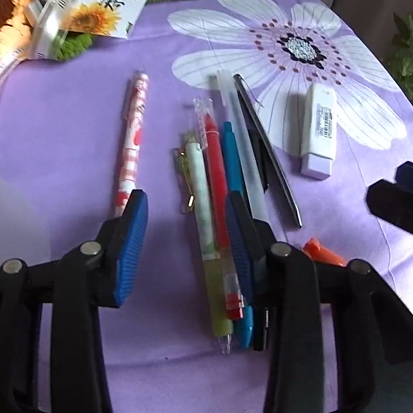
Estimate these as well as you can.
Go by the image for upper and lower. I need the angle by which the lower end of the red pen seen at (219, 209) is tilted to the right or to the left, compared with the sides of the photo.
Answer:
Right by 8 degrees
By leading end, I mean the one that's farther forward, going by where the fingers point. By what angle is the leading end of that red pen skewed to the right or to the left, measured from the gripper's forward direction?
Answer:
Left by 6 degrees
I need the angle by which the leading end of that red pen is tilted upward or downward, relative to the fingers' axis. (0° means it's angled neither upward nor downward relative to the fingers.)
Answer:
Up by 37 degrees
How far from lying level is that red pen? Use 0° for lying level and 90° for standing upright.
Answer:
4 degrees
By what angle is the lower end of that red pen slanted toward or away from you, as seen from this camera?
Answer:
Toward by 24 degrees
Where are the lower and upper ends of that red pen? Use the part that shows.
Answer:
(234, 320) and (203, 97)
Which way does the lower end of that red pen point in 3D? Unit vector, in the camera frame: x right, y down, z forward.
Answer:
(0.11, 0.93, -0.36)
